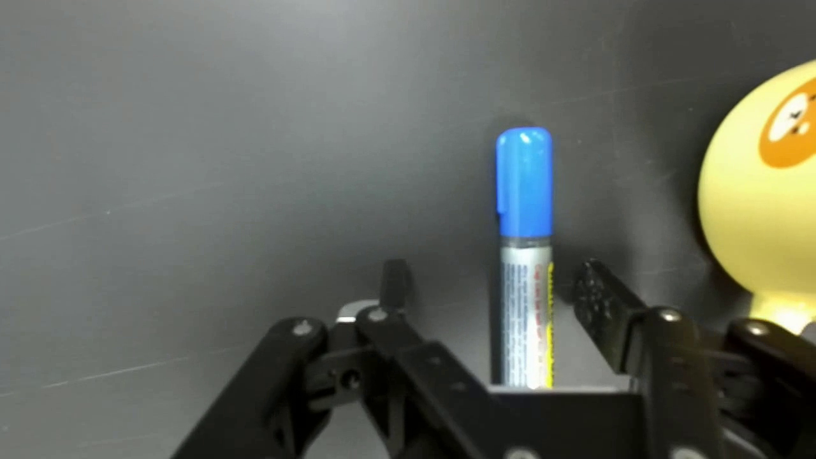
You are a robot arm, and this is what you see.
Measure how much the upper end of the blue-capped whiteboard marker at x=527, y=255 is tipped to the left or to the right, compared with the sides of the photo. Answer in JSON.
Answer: {"direction": "none", "degrees": 0}
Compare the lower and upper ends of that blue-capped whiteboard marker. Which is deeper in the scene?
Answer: lower
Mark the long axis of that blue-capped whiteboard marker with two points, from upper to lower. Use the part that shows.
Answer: x=526, y=127 and x=527, y=387
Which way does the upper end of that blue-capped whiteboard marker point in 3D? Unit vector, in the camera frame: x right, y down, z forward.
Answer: [-0.02, -1.00, -0.08]
